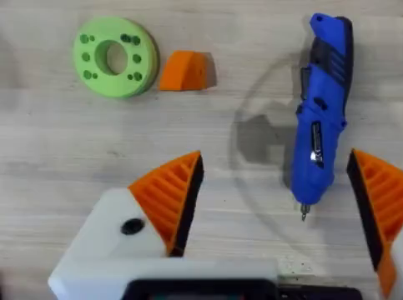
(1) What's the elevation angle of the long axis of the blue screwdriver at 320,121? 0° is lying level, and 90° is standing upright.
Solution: 3 degrees
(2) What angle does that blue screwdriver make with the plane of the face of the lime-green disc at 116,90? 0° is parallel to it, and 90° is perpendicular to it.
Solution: 3 degrees
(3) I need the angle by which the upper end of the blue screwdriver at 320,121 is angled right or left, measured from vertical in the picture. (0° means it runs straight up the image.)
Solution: right by 10 degrees
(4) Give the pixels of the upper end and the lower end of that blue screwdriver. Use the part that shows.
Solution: 339,15 and 303,220
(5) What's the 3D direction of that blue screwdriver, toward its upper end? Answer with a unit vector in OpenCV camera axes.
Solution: x=0.11, y=-0.97, z=-0.20
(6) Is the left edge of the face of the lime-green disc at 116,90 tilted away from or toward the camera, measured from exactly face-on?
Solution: away
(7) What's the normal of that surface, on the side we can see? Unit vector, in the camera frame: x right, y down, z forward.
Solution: x=-0.27, y=0.21, z=-0.94
